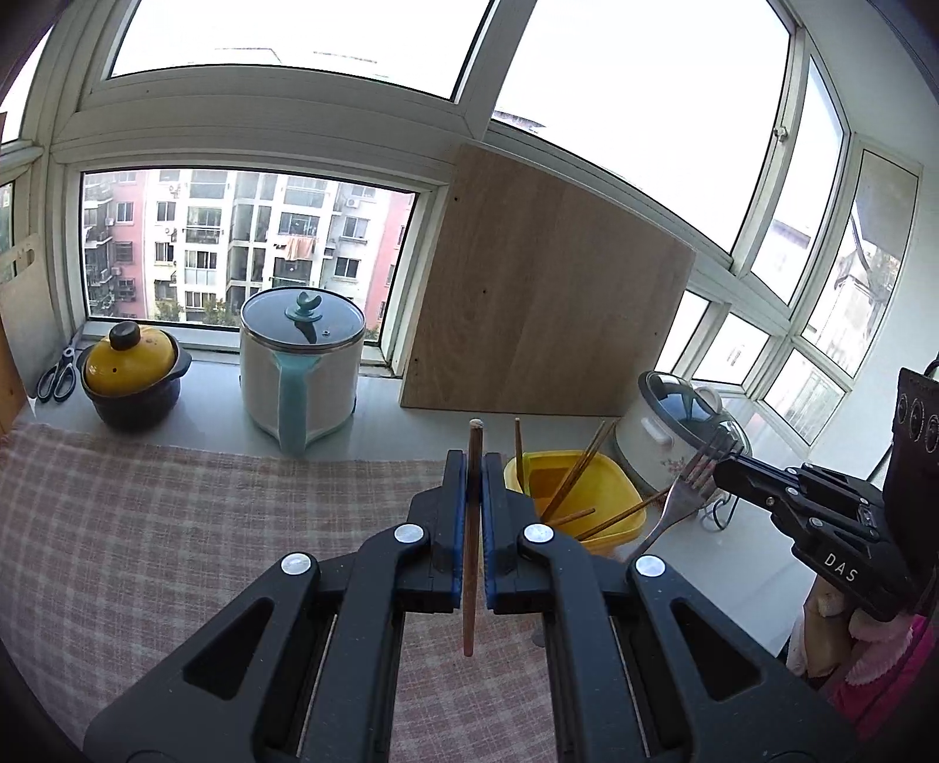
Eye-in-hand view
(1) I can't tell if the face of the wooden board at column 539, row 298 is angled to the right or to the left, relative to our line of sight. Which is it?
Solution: to the right
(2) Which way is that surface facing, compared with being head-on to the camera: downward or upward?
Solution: downward
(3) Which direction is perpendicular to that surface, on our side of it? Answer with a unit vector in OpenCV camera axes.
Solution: (0.33, 0.46, -0.82)
